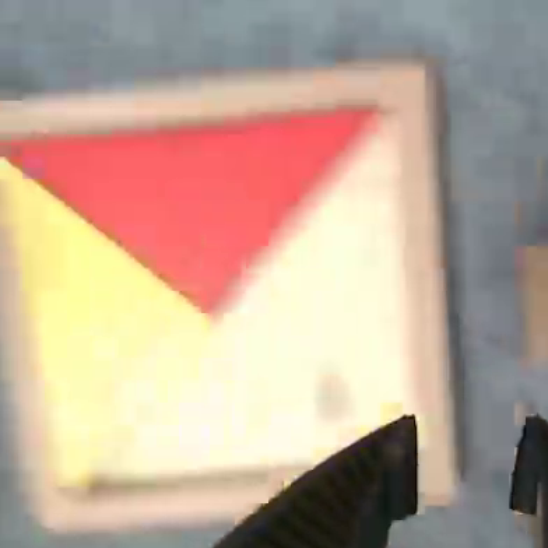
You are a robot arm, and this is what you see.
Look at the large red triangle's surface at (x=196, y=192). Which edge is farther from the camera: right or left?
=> The left edge
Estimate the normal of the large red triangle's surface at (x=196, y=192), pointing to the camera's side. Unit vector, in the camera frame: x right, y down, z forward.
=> x=-0.29, y=0.11, z=-0.95
